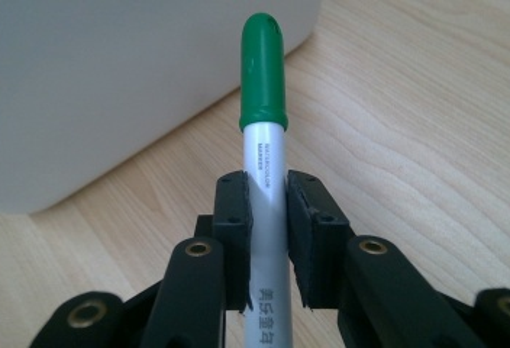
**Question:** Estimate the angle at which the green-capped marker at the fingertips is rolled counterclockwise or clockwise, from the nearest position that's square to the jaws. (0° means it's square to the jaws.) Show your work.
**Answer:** Ends: upper (263, 13); lower (269, 347)
Axis, lower to upper (right, down, forward): x=-0.01, y=-0.97, z=0.25
Fingers: x=-0.06, y=-0.29, z=0.95
Result: 0°

